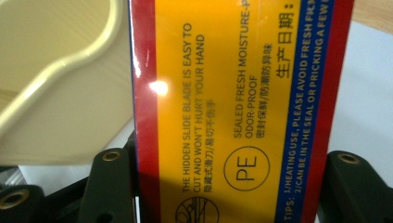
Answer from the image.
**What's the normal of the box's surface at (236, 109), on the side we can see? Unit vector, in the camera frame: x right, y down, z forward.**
x=0.00, y=0.23, z=-0.97

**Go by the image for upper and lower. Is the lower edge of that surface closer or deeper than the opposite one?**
Deeper

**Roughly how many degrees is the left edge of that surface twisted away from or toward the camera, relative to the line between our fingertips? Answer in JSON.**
{"direction": "away", "degrees": 1}

